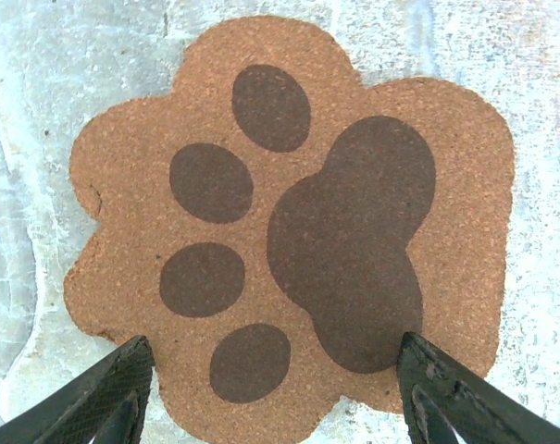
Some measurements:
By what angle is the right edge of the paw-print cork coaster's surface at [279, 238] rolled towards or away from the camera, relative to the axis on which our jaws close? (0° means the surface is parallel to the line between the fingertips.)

towards the camera by 2°

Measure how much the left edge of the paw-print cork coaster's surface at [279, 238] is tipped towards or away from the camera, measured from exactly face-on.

away from the camera by 1°

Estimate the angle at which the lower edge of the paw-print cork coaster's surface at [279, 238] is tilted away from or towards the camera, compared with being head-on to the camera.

away from the camera by 3°

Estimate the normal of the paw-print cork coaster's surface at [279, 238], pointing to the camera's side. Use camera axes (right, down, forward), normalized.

(-0.02, 0.02, -1.00)

